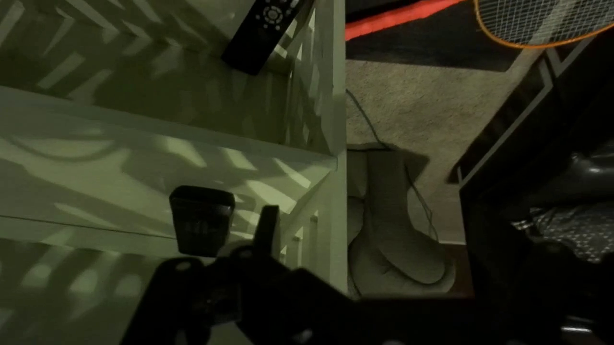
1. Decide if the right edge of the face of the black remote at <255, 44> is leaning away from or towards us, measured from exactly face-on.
towards us
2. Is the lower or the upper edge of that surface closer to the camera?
the upper edge
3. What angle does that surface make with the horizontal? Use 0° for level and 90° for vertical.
6 degrees
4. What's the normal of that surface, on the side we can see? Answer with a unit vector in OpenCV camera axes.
(-0.15, 0.86, -0.49)
